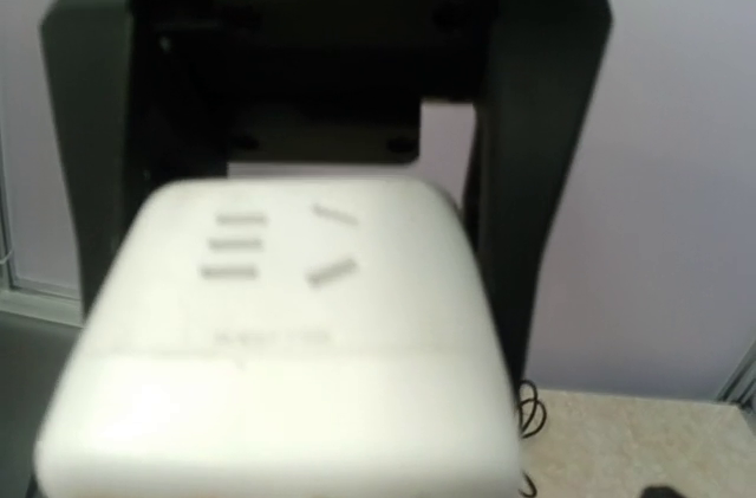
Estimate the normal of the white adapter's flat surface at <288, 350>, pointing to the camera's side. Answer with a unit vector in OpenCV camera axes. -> (0.02, -0.76, -0.65)
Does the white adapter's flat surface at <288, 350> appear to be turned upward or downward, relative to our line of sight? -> up
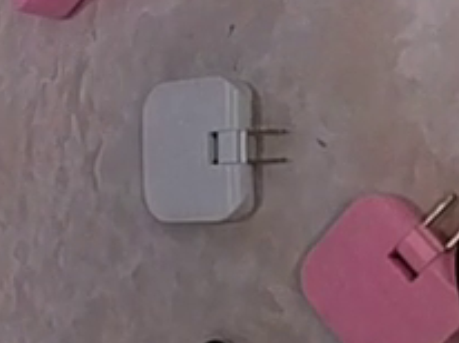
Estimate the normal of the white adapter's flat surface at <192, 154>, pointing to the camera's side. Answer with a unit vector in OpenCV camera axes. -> (-0.57, -0.01, -0.82)
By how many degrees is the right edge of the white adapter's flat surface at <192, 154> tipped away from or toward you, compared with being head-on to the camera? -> toward by 38°
